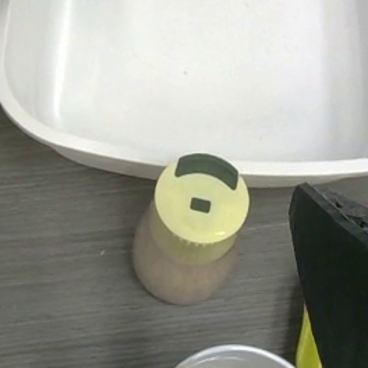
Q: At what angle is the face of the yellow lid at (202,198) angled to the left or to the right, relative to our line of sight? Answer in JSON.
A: {"direction": "right", "degrees": 5}
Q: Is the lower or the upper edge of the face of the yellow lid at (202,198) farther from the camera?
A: The upper edge.
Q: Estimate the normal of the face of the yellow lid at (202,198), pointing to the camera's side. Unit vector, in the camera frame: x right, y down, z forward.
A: [0.06, -0.34, -0.94]
